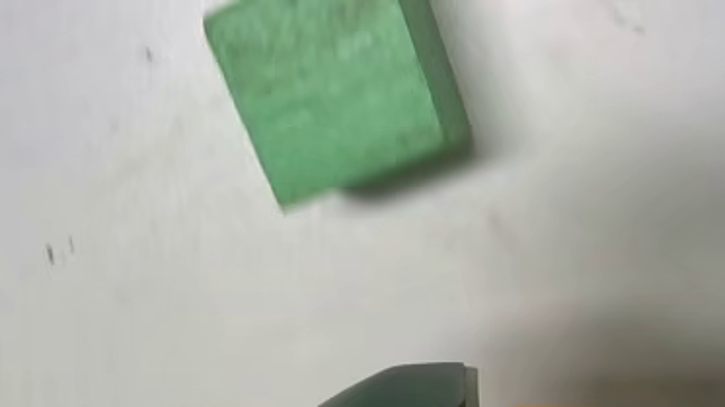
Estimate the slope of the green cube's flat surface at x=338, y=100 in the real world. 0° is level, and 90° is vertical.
2 degrees
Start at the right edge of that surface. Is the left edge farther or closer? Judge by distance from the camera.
Farther
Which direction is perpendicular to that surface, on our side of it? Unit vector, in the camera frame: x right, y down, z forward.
[-0.29, 0.17, -0.94]
